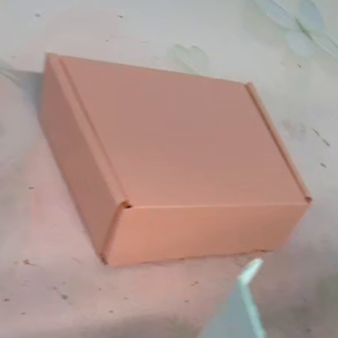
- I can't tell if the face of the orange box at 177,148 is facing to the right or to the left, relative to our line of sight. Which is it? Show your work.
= Normal (right, down, forward): [0.39, -0.70, -0.59]
Result: to the right
